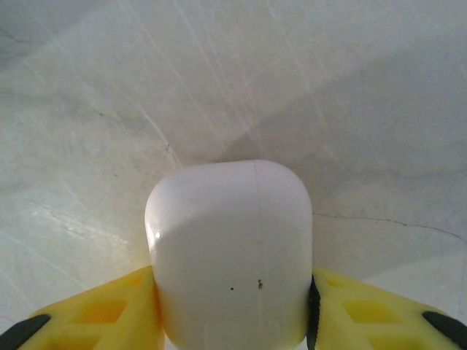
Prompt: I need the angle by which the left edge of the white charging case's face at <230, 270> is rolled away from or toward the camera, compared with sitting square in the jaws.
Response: Away from the camera by 1°.

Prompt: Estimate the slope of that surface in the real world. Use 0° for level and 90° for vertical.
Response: 7°.

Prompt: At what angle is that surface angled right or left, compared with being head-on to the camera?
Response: Left by 2°.

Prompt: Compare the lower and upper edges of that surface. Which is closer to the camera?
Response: The upper edge.

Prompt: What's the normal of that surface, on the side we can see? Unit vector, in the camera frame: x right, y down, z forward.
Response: (-0.02, 0.15, -0.99)

